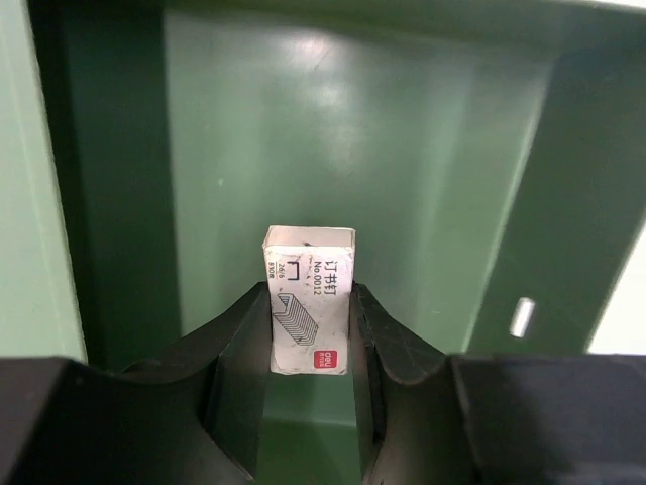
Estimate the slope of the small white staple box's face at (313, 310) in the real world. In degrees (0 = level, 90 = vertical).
5 degrees.
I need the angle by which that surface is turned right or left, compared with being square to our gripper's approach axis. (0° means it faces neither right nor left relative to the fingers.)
Left by 1 degree.
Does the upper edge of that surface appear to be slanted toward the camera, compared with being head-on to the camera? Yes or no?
Yes.
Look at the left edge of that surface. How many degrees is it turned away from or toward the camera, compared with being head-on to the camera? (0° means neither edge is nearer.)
Away from the camera by 2 degrees.
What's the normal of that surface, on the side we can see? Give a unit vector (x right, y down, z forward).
[-0.01, 0.42, -0.91]
